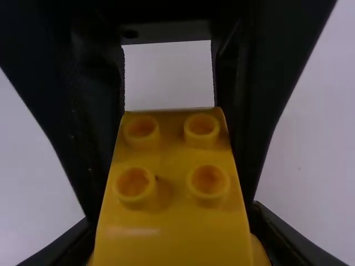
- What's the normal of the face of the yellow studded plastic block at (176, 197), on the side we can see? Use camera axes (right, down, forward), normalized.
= x=0.01, y=-0.59, z=-0.81
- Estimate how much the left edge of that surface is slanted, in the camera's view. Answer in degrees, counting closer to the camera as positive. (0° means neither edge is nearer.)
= 0
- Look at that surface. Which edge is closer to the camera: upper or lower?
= lower
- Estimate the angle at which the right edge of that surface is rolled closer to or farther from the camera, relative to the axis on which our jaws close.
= 1° farther
